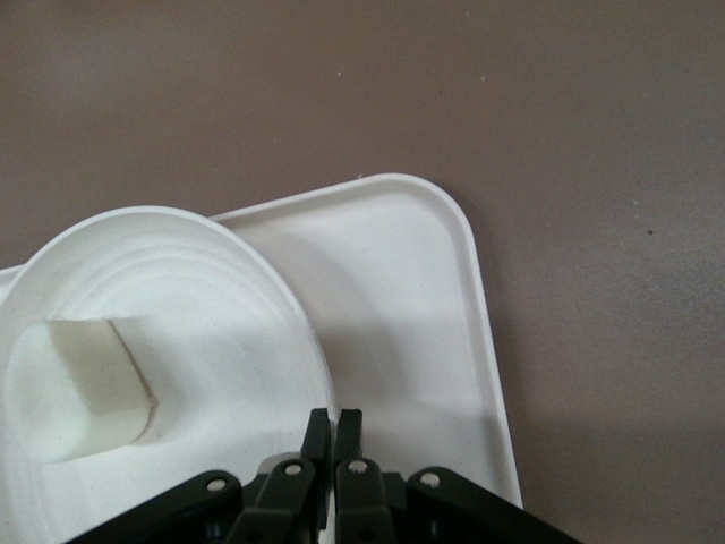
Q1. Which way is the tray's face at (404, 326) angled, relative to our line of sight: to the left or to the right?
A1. to the left

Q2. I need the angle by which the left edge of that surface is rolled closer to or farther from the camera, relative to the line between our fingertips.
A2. farther from the camera by 16°

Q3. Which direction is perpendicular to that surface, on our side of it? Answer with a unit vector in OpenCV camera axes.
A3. x=-0.28, y=-0.11, z=-0.95

